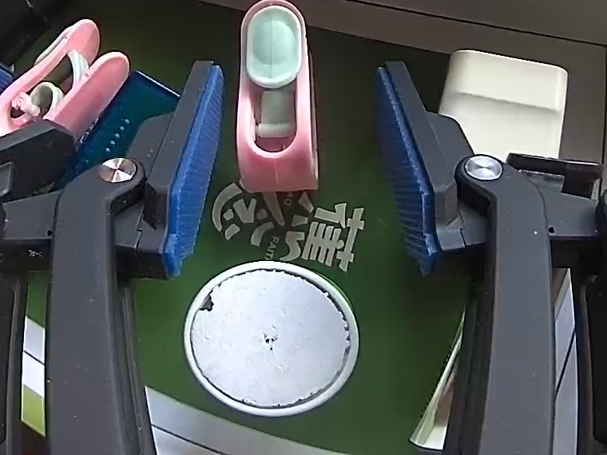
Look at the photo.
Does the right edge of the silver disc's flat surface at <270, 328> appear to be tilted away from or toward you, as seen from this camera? toward me
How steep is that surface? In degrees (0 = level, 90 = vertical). 1 deg
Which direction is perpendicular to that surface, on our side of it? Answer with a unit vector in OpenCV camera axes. (-0.11, -0.09, -0.99)
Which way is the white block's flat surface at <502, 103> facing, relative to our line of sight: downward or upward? upward
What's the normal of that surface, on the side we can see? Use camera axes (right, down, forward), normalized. (-0.11, -0.07, -0.99)
